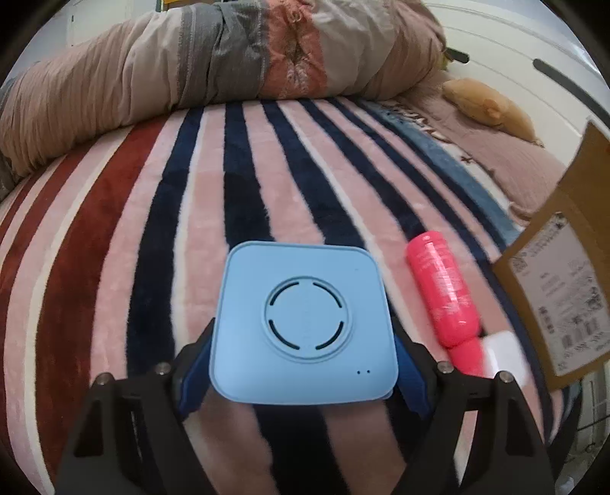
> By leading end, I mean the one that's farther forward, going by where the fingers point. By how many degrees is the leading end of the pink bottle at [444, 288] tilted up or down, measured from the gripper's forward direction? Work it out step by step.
Ends: upper [422, 233]; lower [461, 345]
Axis, lower to upper (right, down, forward): x=-0.12, y=-0.83, z=0.55
Fingers: x=-0.01, y=-0.22, z=0.98
Result: 43° up
